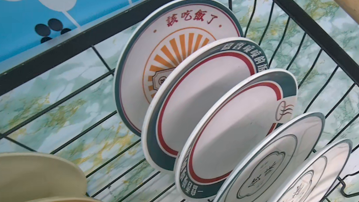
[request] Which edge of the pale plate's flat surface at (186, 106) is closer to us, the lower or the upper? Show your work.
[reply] Normal (right, down, forward): [0.58, 0.49, -0.65]
Result: Upper.
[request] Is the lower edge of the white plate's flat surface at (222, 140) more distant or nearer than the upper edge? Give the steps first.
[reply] Normal (right, down, forward): [0.58, 0.44, -0.68]
Result: More distant.
